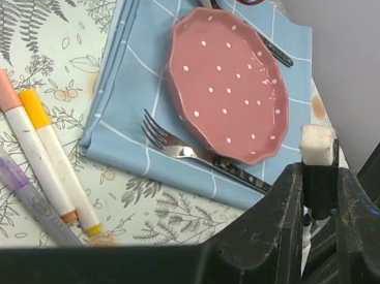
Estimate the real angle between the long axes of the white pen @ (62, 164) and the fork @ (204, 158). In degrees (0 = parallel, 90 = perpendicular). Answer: 47 deg
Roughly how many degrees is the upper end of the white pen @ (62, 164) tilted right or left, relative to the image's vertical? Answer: left by 27 deg
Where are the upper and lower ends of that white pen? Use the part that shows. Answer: (25, 90) and (97, 233)
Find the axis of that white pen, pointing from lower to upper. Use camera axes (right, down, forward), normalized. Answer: [-0.40, -0.91, -0.03]
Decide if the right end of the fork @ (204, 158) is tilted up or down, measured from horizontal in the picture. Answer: down
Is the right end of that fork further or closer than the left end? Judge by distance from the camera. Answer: further
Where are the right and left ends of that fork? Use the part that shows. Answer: (269, 188) and (135, 127)
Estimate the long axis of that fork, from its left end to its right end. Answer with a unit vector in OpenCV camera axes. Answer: [0.78, 0.39, 0.48]
